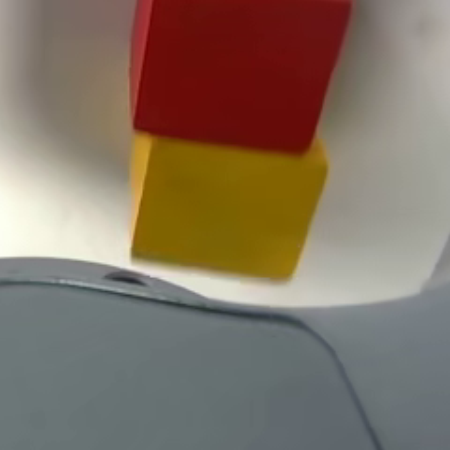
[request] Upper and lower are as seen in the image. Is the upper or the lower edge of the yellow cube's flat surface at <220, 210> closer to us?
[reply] the upper edge
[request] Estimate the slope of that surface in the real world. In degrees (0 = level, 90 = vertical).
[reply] 1 degree
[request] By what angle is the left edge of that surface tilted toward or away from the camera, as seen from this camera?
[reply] 6 degrees toward the camera
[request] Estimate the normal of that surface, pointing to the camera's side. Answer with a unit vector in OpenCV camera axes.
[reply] [0.08, 0.66, -0.75]
